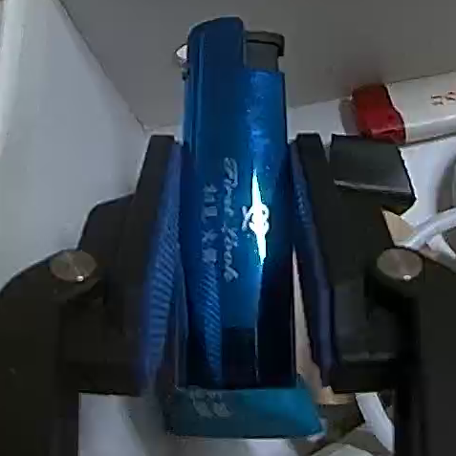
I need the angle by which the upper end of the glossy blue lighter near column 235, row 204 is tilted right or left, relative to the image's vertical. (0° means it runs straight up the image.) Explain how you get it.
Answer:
Ends: upper column 225, row 18; lower column 246, row 388
Result: 3° left
